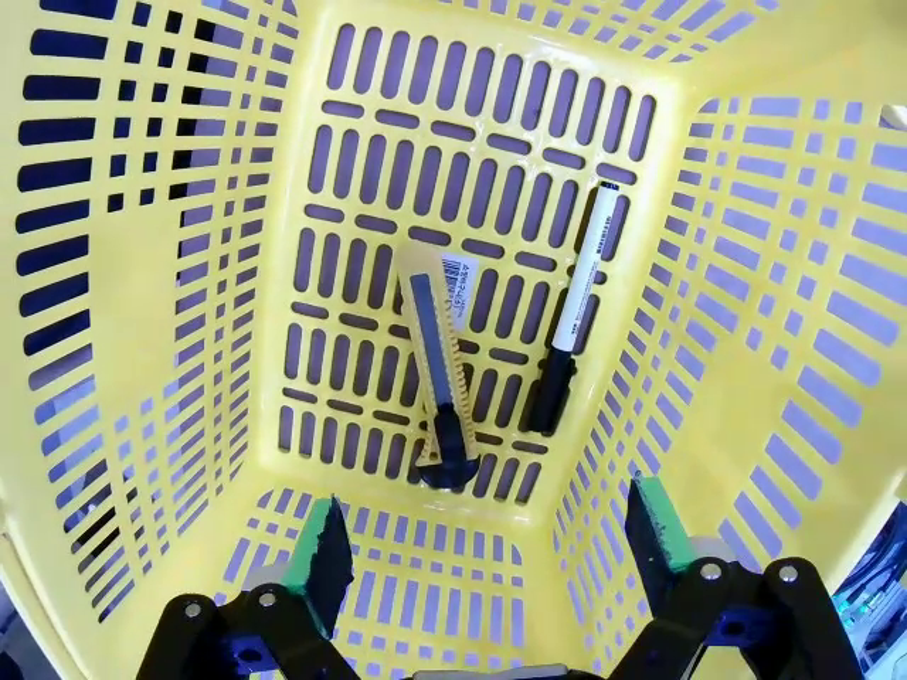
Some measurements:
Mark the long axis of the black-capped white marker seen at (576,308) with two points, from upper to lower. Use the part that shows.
(608,182) and (539,432)
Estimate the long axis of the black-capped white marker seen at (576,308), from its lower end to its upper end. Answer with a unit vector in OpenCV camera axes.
x=0.20, y=-0.92, z=-0.34
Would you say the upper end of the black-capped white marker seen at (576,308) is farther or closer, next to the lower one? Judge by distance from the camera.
Closer
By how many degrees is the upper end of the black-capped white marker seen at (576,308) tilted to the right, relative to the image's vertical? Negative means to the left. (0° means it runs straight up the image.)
16
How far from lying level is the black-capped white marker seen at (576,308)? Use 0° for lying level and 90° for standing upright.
2°
